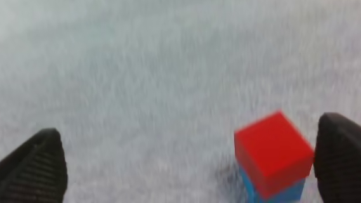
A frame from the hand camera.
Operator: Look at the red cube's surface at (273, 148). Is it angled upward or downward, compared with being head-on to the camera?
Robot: upward
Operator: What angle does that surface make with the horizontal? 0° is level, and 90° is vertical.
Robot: 5°
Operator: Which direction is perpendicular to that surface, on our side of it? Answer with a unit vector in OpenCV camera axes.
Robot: [-0.19, -0.59, -0.79]
